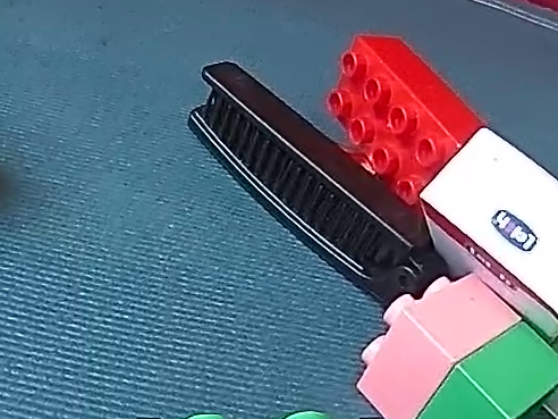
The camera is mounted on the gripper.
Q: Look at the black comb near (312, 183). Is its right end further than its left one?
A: no
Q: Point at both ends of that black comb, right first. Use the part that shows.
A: (427, 292) and (195, 78)
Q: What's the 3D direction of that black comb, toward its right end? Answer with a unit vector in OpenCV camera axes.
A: (0.64, 0.62, -0.45)
